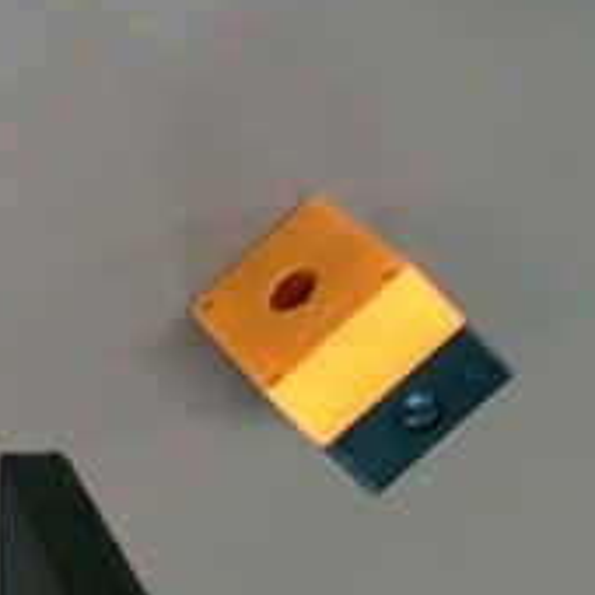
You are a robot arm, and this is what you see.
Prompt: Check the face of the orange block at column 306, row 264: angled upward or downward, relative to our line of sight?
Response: up

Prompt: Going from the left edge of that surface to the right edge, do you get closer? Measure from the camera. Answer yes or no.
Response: yes

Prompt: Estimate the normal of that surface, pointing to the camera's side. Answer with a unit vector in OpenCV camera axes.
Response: x=-0.56, y=-0.58, z=-0.60

